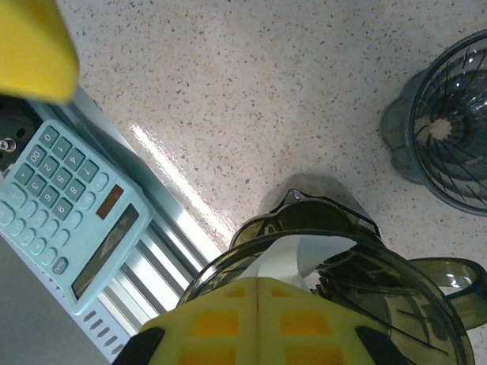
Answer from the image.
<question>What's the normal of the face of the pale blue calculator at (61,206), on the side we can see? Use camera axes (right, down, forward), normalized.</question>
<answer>(-0.20, 0.01, -0.98)</answer>
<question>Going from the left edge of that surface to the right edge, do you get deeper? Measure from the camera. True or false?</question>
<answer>false</answer>
